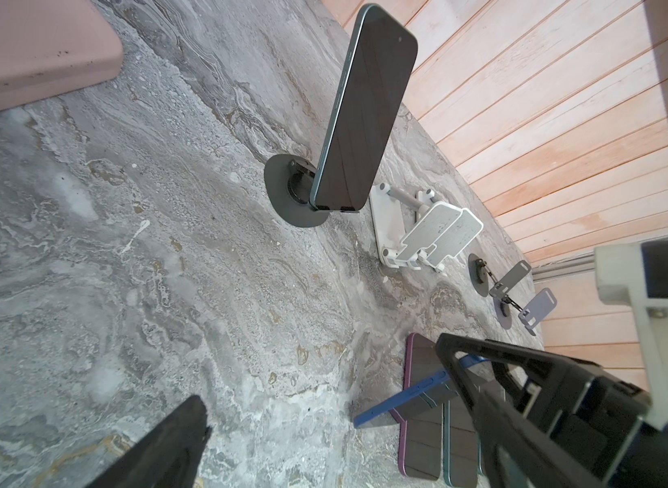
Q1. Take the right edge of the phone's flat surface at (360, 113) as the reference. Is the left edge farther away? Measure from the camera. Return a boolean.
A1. False

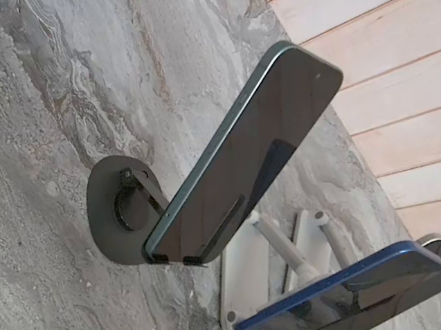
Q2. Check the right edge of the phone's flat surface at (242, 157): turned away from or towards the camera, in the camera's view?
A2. Away.

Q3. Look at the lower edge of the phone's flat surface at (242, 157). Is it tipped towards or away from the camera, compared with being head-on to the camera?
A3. Away.

